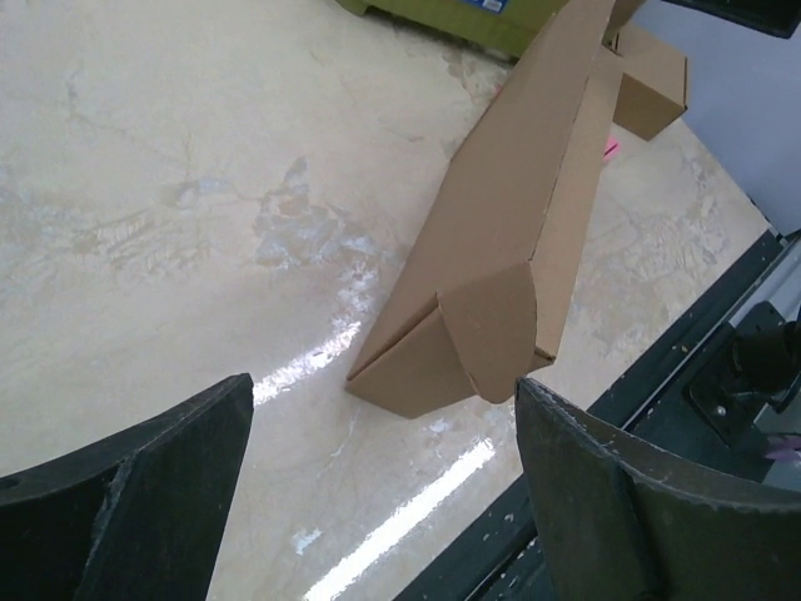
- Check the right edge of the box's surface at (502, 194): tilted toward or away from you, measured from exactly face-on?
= toward
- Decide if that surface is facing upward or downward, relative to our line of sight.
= up
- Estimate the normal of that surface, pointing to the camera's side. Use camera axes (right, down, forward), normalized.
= x=-0.86, y=-0.49, z=-0.18
